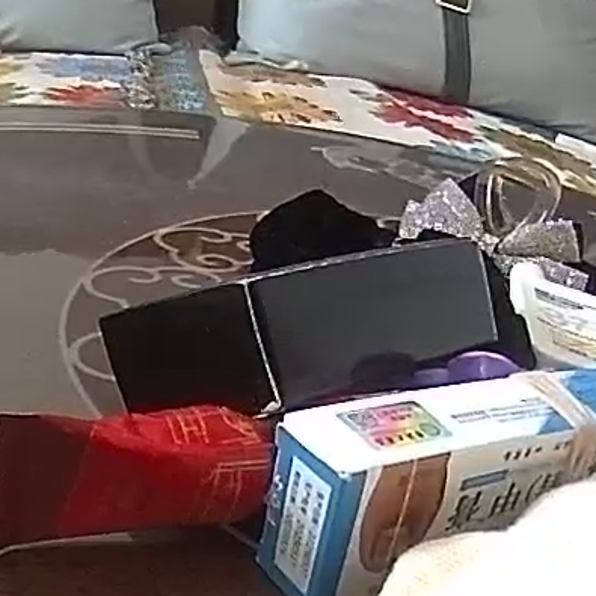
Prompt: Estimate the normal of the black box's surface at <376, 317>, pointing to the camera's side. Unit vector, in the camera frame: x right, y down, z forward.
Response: x=0.72, y=-0.20, z=-0.66

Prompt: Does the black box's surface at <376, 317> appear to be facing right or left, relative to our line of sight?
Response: Right.

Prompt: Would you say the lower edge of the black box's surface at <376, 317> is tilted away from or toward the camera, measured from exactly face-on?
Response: Toward.

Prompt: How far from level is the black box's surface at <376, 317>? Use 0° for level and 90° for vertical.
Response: 56 degrees.

